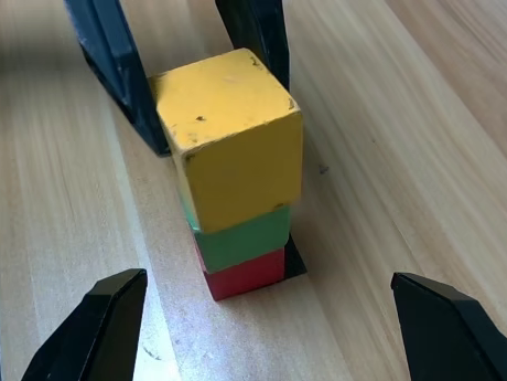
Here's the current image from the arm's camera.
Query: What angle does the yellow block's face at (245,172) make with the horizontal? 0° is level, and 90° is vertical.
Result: 78°
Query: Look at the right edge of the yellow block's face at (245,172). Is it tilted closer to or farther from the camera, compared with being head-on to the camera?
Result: Farther from the camera
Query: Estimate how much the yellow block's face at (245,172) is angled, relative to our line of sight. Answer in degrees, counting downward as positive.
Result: 36
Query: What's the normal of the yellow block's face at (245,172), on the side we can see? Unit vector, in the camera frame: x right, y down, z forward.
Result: x=0.41, y=0.57, z=-0.71
